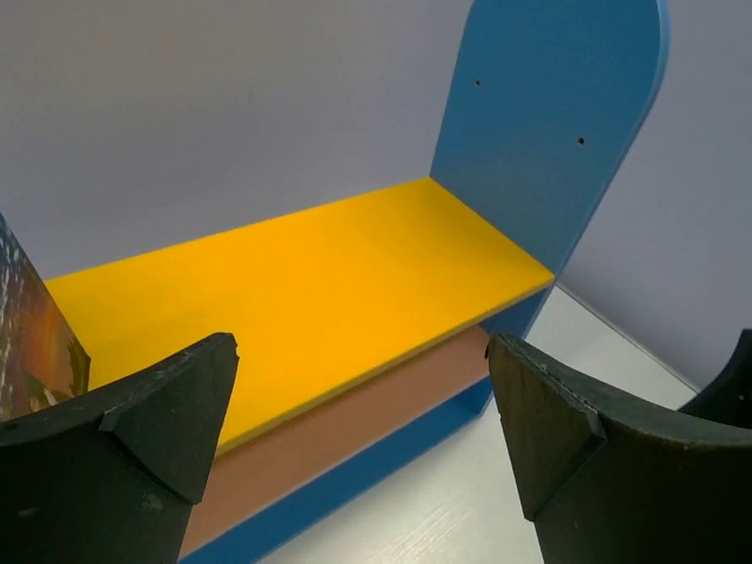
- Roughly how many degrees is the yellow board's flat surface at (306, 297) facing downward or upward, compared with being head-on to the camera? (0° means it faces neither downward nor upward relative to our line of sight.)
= 44° upward.
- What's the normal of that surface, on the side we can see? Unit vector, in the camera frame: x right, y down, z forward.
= x=0.13, y=-0.72, z=-0.68
